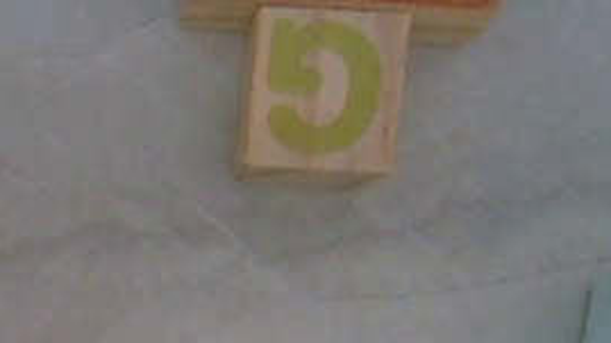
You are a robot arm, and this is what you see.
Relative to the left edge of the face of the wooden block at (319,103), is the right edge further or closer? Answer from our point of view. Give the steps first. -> Normal (right, down, forward): x=0.20, y=-0.25, z=-0.95
Result: Further
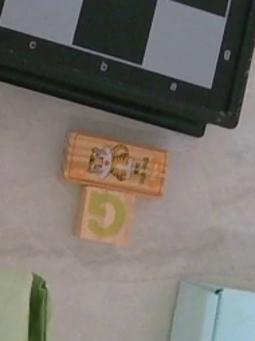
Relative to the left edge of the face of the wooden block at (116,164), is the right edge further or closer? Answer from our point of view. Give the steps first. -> Normal (right, down, forward): x=0.32, y=-0.07, z=-0.94
Result: Further
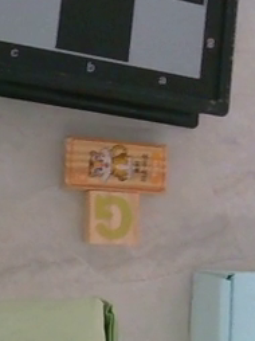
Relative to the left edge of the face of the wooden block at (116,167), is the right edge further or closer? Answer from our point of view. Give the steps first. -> Normal (right, down, forward): x=0.30, y=-0.10, z=-0.95
Result: Further
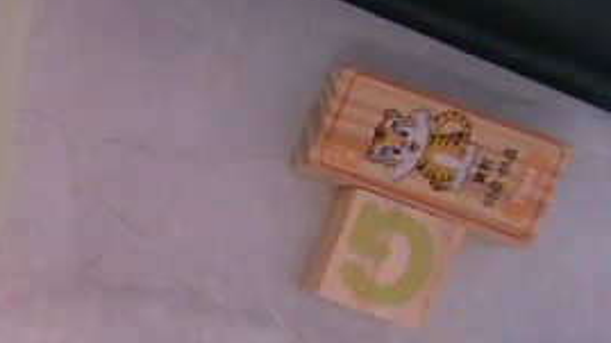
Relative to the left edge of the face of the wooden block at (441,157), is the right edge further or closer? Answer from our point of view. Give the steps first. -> Normal (right, down, forward): x=0.31, y=-0.07, z=-0.95
Result: Further
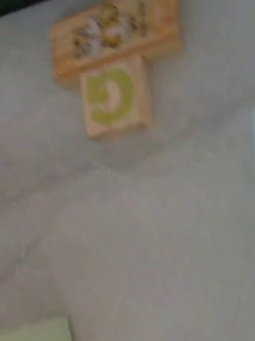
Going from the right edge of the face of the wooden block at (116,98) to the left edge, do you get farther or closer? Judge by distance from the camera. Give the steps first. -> Normal (right, down, forward): x=-0.33, y=-0.19, z=-0.92
Result: Farther
